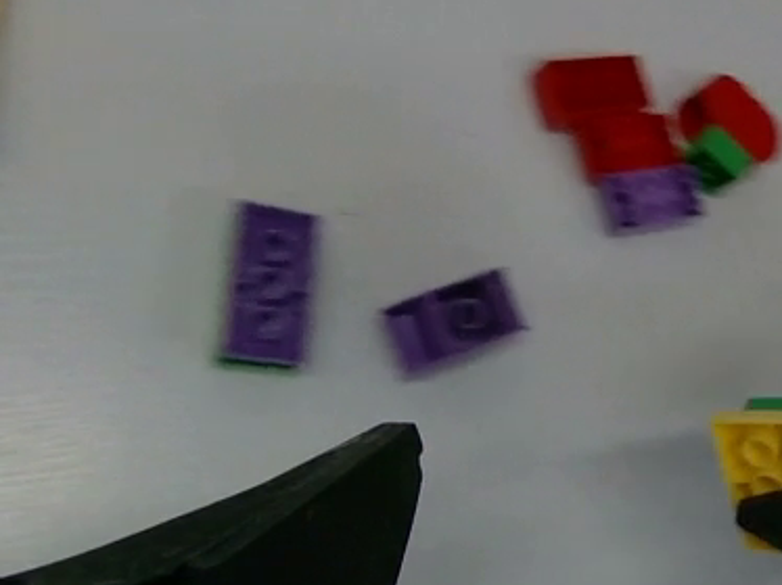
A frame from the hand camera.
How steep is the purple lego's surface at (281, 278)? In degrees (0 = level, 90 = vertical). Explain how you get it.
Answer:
Normal (right, down, forward): x=0.26, y=-0.18, z=-0.95
Up: x=0.29, y=-0.21, z=-0.93
Result: 3°
